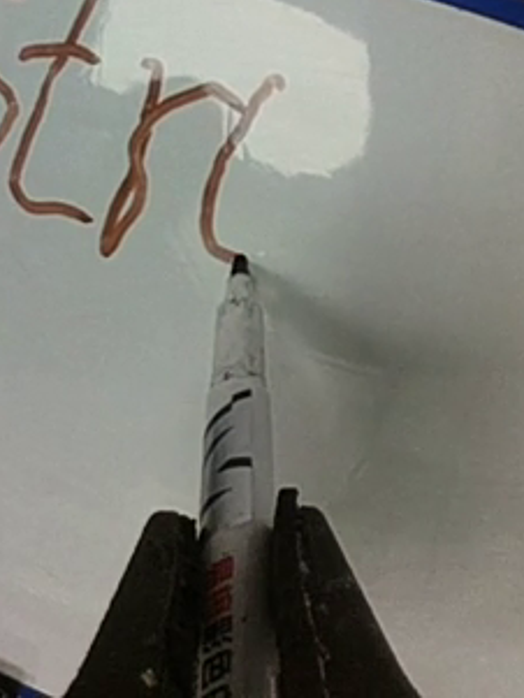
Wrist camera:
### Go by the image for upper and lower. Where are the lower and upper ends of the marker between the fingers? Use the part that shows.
<234, 697> and <240, 256>

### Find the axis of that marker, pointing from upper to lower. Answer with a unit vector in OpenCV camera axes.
x=0.02, y=0.59, z=-0.81

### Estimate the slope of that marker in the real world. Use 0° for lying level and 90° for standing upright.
25 degrees

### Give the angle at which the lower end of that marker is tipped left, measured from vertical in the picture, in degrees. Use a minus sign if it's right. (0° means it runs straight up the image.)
1

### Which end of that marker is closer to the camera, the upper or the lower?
Lower

